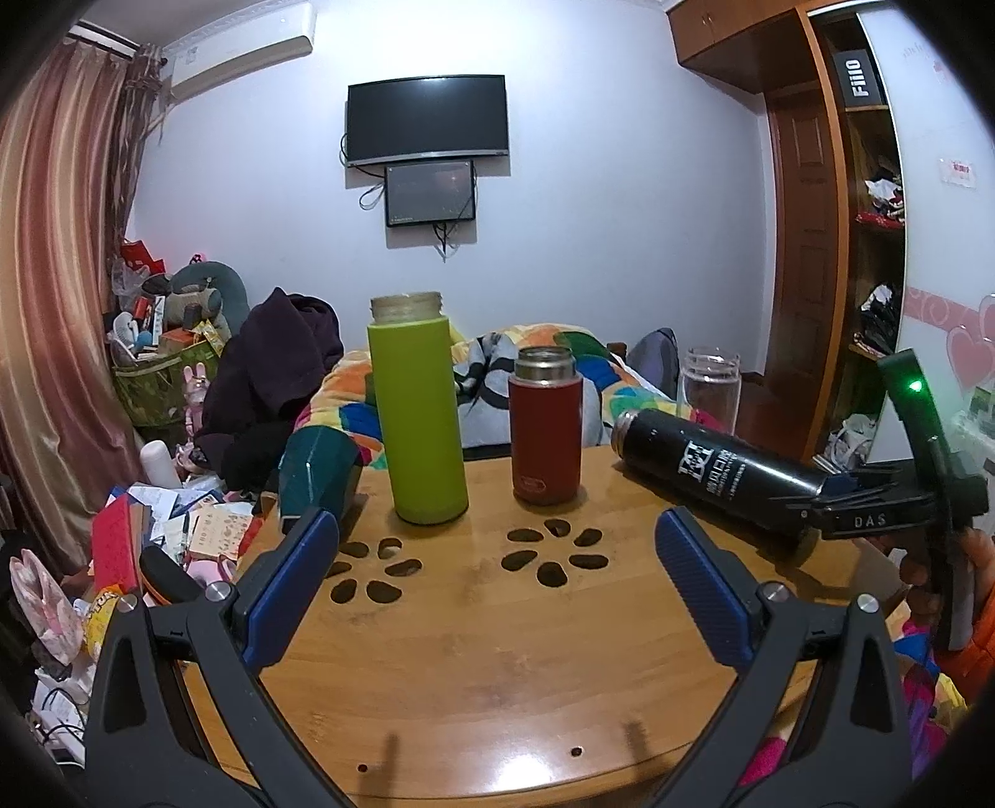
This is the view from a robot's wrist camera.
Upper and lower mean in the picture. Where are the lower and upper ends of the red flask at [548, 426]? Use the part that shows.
[546, 505] and [549, 347]

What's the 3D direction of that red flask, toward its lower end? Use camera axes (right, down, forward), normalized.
x=0.02, y=0.96, z=0.28

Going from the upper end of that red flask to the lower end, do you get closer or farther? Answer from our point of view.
Farther.

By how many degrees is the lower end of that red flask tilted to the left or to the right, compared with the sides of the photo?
1° to the left.

